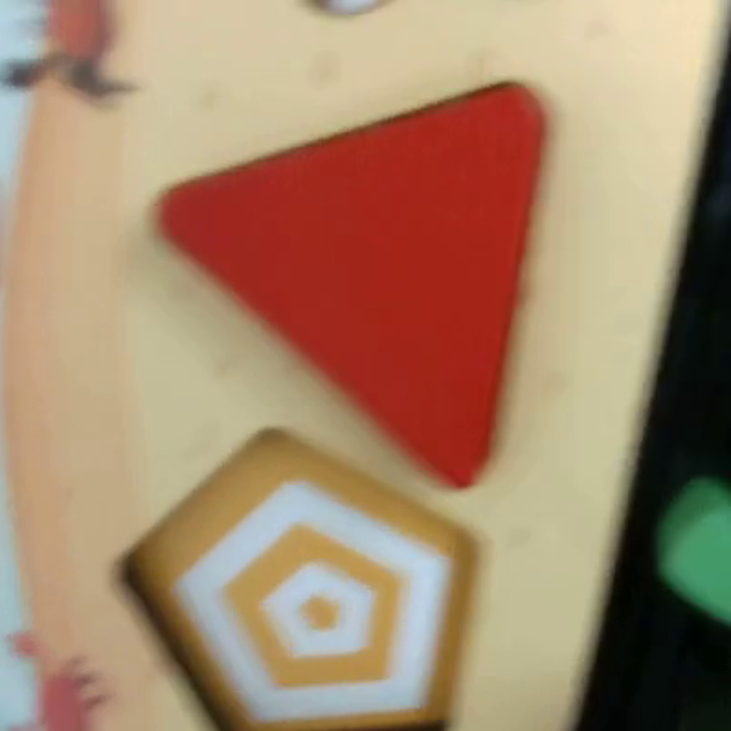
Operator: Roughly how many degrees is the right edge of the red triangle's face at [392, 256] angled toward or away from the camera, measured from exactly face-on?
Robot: 10 deg toward the camera.
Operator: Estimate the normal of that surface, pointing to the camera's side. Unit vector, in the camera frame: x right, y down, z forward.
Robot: (-0.19, 0.15, -0.97)
